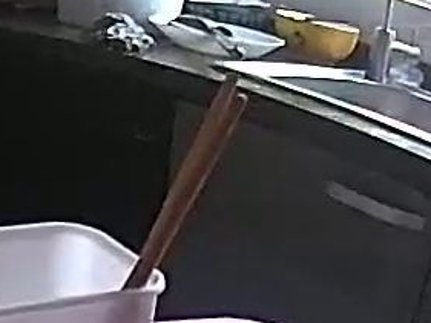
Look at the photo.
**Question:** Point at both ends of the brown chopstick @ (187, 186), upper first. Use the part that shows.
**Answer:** (241, 80) and (132, 293)

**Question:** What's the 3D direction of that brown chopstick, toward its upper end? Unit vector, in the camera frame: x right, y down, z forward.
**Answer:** x=0.45, y=-0.89, z=-0.06

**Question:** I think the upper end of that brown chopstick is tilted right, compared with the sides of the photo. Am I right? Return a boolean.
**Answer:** True

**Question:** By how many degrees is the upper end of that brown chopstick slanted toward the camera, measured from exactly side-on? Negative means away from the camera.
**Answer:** 6

